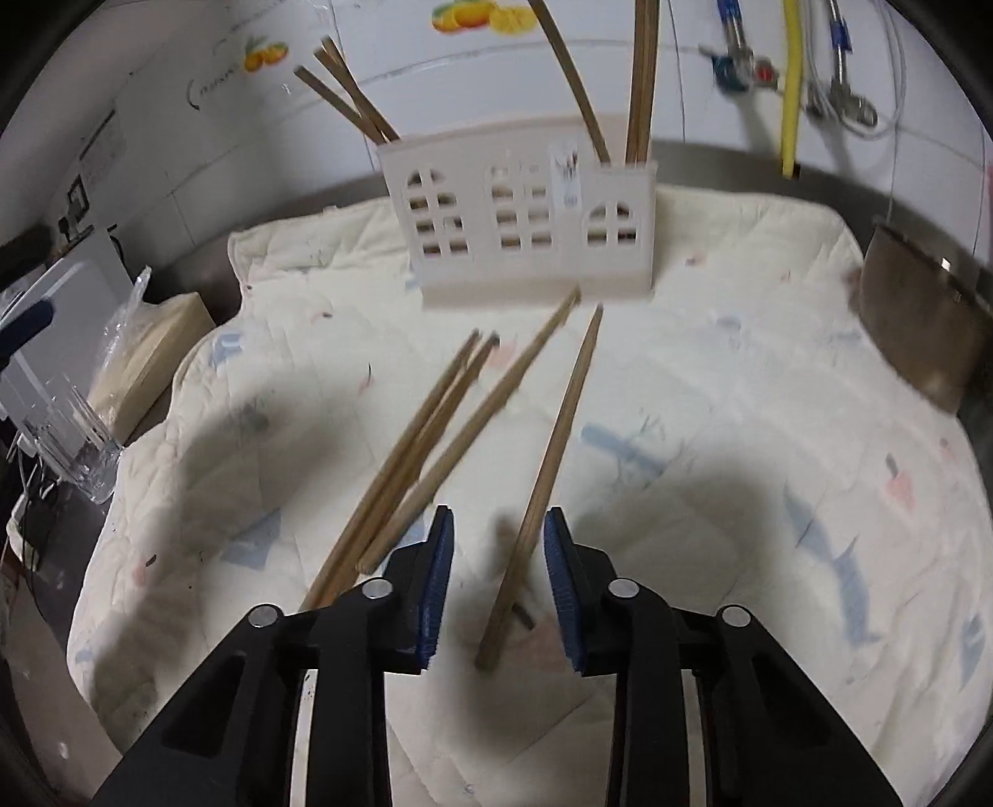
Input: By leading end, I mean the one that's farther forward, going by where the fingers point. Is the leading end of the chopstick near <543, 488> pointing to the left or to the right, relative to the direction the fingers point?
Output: to the right
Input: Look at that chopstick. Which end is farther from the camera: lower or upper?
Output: the upper end
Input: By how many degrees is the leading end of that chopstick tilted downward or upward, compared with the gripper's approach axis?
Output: 36° upward
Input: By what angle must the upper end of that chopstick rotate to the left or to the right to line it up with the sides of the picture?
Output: turn it 18° to the left
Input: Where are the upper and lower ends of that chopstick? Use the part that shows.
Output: <598, 304> and <478, 667>
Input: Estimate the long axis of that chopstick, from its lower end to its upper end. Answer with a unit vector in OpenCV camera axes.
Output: [0.34, -0.70, 0.63]
